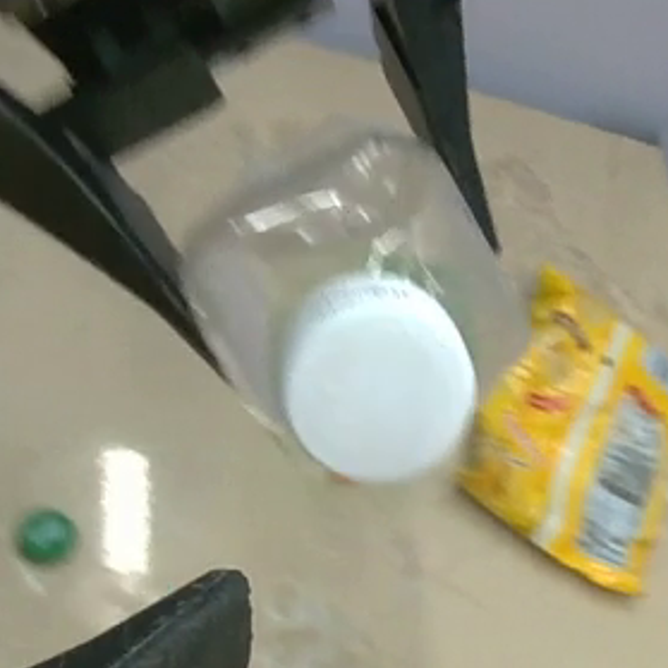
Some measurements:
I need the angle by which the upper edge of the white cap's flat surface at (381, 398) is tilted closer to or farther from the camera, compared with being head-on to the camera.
20° closer to the camera

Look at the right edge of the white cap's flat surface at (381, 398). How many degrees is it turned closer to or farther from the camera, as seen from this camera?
7° farther from the camera

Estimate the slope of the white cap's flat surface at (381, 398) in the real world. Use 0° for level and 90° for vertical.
52°

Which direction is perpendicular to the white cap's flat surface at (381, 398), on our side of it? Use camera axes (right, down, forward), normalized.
[0.06, 0.28, -0.96]

